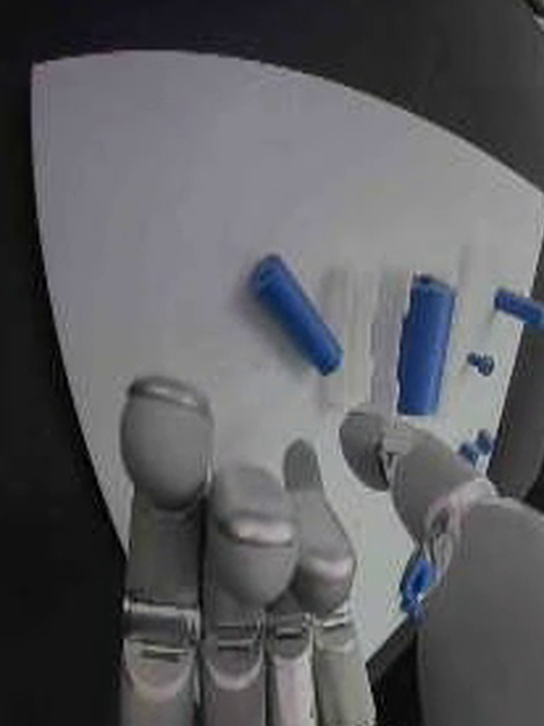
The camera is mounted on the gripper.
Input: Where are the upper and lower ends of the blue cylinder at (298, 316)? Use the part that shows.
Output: (259, 264) and (336, 368)
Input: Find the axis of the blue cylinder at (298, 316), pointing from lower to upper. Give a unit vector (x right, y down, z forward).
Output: (-0.61, -0.52, -0.60)
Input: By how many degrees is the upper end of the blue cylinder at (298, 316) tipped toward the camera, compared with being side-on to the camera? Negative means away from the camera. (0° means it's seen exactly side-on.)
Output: 37
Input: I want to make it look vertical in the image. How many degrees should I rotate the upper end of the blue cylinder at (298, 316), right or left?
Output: turn it 37° right
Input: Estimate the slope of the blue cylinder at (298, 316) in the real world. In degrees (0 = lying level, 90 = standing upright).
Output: 0°
